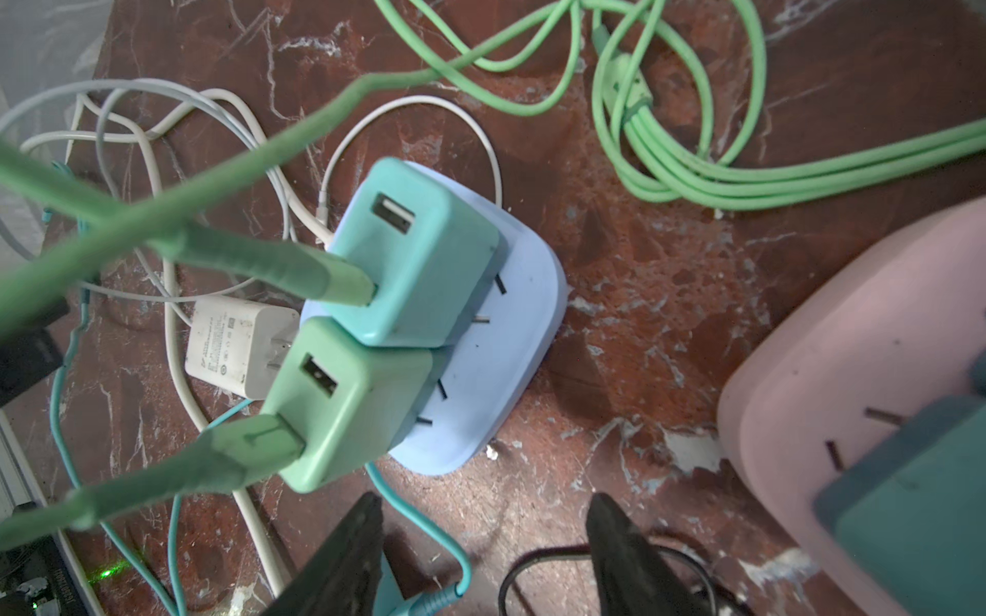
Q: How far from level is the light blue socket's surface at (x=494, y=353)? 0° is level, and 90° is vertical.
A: 2 degrees
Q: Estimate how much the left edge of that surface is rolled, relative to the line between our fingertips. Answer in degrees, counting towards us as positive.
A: -22
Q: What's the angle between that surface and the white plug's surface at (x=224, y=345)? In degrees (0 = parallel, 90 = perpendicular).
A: 5 degrees
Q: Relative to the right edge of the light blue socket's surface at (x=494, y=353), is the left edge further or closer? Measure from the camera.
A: Further
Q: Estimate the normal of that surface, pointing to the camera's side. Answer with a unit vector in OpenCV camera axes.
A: x=-0.33, y=-0.05, z=-0.94
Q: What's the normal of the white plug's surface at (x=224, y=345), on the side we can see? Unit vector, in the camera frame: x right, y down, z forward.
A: x=-0.40, y=-0.09, z=-0.91
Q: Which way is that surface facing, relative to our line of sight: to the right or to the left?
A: To the left
